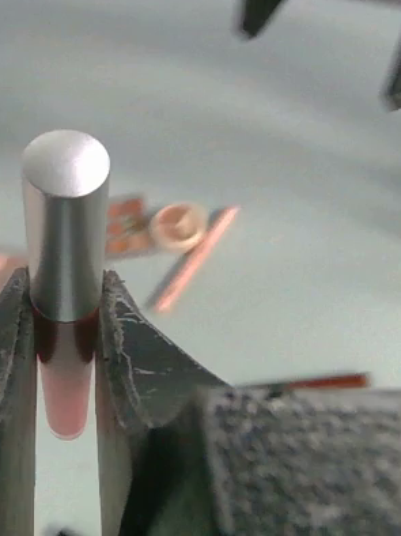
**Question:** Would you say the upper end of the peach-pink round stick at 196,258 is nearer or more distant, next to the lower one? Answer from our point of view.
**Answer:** More distant.

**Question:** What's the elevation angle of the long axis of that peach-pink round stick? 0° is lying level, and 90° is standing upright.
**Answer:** 1 degree.

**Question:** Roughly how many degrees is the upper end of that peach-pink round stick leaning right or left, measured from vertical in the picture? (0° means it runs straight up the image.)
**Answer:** Right by 36 degrees.

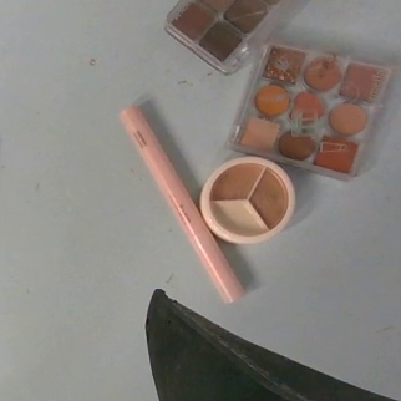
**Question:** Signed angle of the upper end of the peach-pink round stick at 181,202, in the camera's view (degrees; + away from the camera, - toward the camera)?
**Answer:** 4

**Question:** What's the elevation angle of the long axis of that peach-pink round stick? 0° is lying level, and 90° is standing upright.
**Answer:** 0 degrees.

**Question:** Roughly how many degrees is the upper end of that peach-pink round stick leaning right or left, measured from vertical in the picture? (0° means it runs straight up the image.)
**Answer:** Left by 30 degrees.

